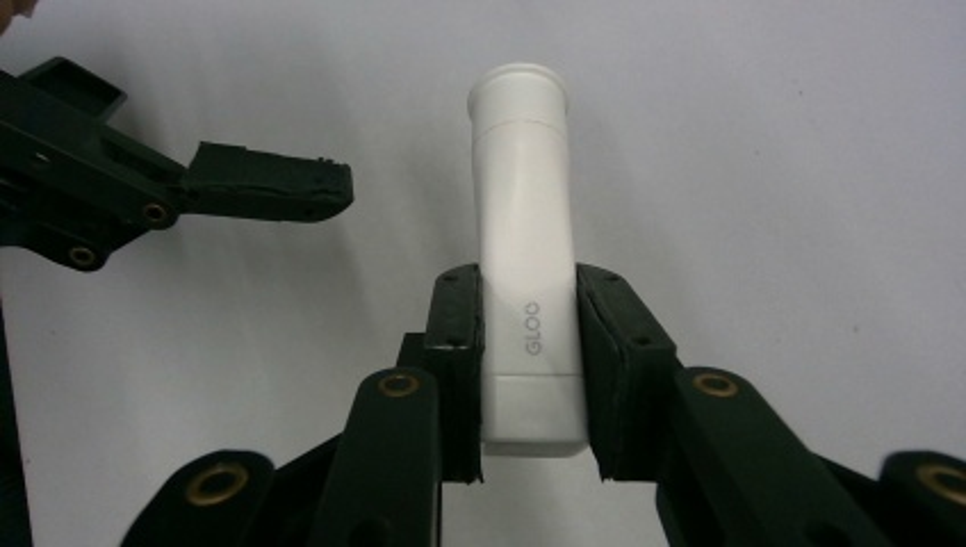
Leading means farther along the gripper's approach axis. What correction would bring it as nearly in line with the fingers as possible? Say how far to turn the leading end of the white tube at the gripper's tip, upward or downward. Turn it 51 deg down.
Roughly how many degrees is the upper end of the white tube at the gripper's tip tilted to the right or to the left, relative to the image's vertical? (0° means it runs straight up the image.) 3 deg left.
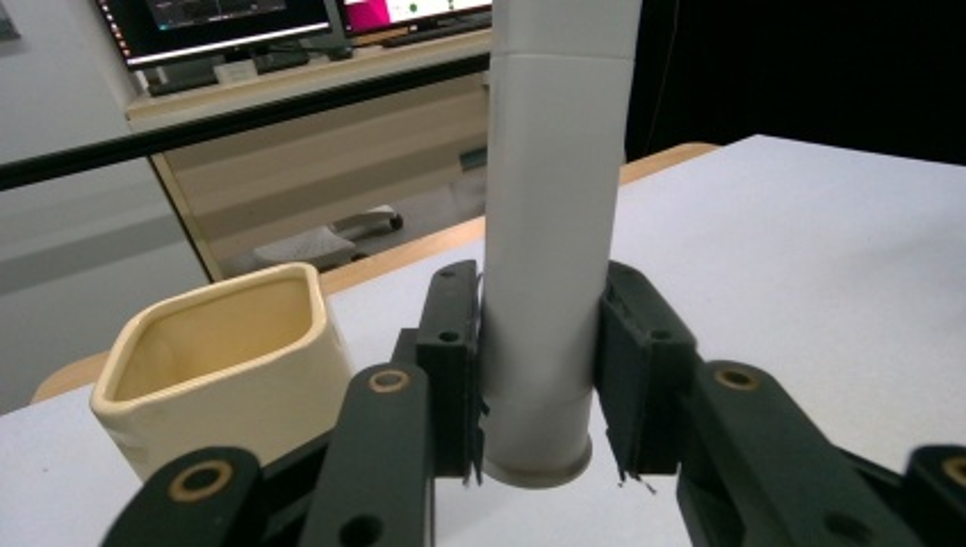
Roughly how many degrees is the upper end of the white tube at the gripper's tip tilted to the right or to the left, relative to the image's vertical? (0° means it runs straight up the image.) 4 deg right.
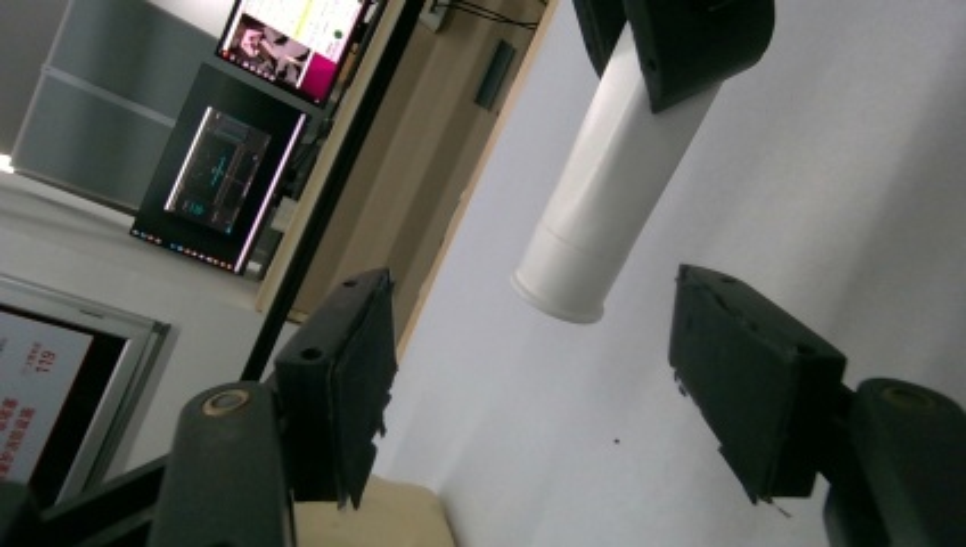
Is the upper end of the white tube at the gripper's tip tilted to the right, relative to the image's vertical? Yes.
